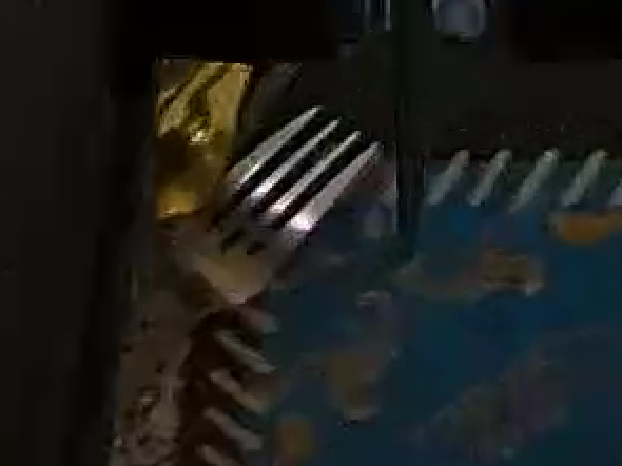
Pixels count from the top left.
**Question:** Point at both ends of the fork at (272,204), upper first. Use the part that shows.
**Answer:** (341,117) and (202,290)

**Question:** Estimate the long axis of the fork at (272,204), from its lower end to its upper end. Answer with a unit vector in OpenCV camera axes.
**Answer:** [0.57, -0.82, -0.07]

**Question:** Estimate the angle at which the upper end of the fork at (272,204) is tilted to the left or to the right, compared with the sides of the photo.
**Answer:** 39° to the right

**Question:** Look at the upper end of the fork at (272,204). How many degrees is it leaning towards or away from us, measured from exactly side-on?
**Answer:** 4° towards us

